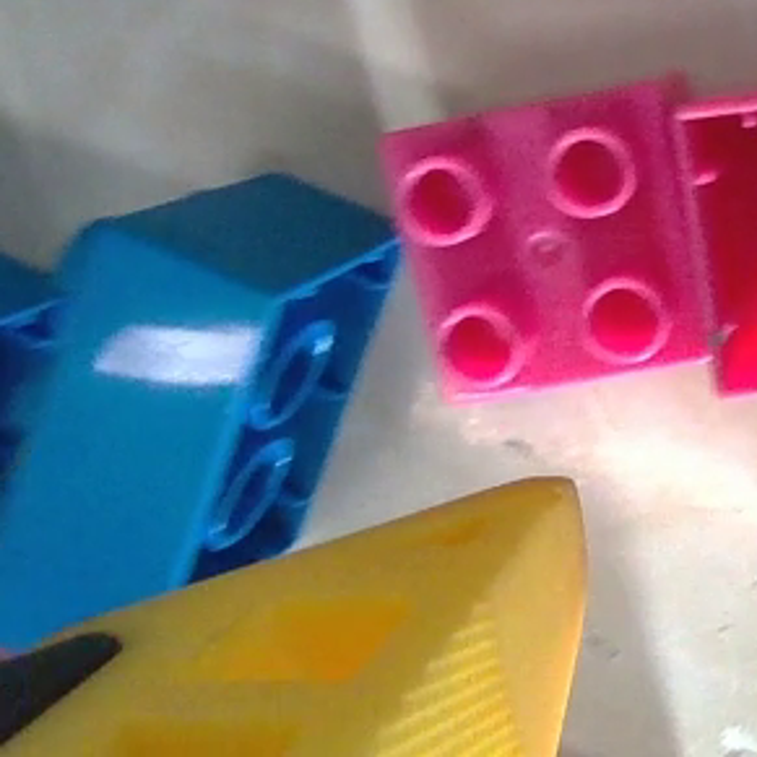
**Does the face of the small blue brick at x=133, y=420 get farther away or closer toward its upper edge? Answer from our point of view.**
Closer

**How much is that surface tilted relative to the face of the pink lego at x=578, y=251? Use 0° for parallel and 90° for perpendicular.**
2°

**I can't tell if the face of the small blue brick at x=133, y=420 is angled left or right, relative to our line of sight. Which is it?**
Left

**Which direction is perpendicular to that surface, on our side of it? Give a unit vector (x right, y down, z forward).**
[-0.39, 0.33, -0.86]

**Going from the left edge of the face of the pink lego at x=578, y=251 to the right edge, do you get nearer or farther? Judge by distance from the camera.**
Nearer

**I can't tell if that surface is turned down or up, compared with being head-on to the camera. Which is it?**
Down

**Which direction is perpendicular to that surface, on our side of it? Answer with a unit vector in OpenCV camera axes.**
[-0.42, 0.29, -0.86]

